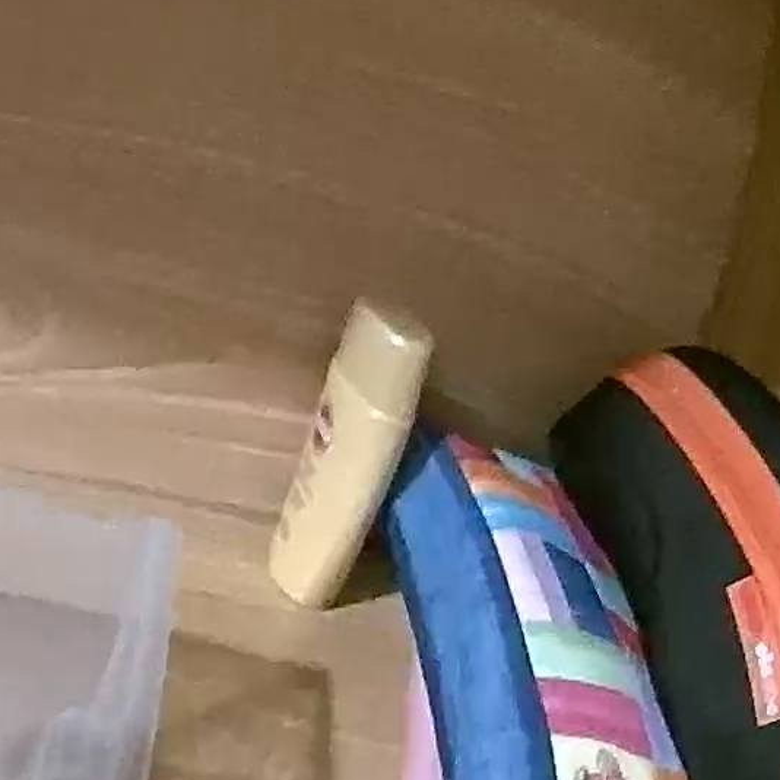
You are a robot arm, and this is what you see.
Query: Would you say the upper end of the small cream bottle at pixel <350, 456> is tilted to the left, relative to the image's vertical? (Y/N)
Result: N
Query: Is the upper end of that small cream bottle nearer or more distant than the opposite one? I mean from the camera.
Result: Nearer.
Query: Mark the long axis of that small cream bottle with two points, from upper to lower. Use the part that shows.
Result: <399, 310> and <292, 599>
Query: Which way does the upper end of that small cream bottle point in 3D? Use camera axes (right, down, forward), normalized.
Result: x=0.35, y=-0.85, z=-0.38
